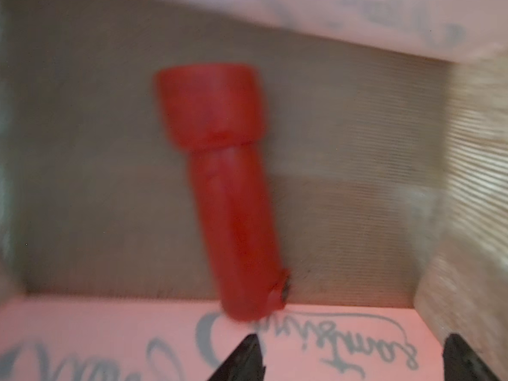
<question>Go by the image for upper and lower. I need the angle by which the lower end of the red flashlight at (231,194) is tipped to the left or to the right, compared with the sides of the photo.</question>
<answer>to the right by 11 degrees</answer>
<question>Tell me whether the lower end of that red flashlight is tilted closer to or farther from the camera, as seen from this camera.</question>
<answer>farther from the camera</answer>
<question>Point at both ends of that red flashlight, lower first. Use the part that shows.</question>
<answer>(256,320) and (206,64)</answer>
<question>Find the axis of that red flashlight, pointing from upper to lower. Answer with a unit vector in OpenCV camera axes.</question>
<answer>[0.18, 0.96, 0.22]</answer>
